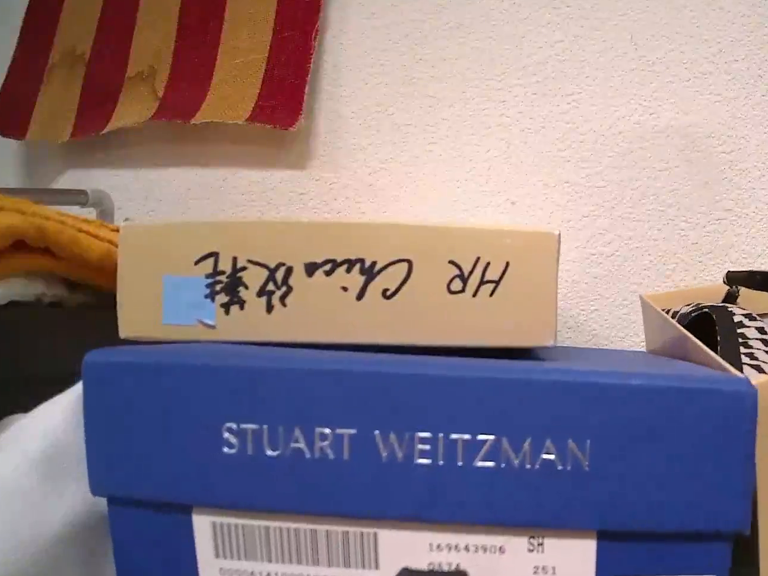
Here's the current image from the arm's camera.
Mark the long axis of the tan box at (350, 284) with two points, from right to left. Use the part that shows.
(558, 292) and (116, 285)
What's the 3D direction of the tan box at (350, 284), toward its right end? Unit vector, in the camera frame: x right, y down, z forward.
[0.97, 0.01, -0.24]
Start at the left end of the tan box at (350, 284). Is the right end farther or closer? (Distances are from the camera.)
closer
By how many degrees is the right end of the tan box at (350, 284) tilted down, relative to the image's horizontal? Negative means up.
1
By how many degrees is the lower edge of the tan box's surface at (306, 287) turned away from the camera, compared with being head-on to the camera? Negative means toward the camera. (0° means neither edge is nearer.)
0
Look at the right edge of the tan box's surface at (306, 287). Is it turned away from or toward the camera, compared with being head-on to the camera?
toward
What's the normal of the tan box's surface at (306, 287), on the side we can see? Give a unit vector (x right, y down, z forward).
[-0.24, 0.00, -0.97]
